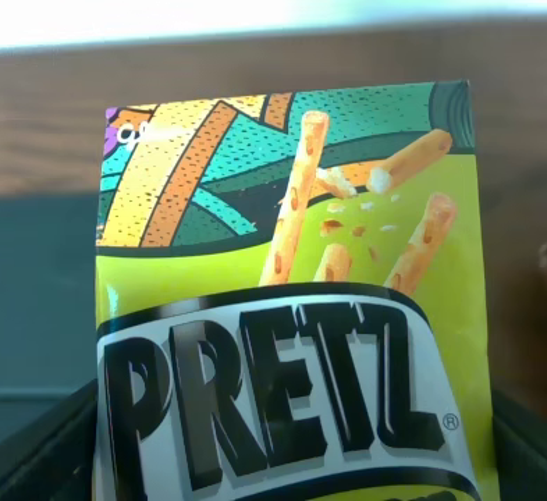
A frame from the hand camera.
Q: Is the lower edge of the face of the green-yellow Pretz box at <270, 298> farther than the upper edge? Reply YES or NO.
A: NO
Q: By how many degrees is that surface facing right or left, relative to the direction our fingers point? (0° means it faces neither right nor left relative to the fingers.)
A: 5 degrees left.
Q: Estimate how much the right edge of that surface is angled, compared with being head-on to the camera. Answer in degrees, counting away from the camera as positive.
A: -5
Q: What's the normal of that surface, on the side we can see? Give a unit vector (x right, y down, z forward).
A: [-0.07, -0.32, -0.94]
